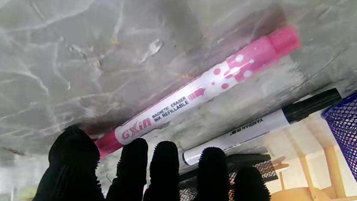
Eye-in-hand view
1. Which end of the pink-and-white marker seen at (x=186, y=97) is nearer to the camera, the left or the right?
right
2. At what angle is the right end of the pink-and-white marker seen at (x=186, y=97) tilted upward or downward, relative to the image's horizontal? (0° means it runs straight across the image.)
up by 31°
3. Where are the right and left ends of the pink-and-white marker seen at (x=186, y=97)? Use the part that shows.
(x=297, y=32) and (x=97, y=150)
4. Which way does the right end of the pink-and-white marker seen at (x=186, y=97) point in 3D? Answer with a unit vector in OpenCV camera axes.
[0.83, -0.48, -0.29]
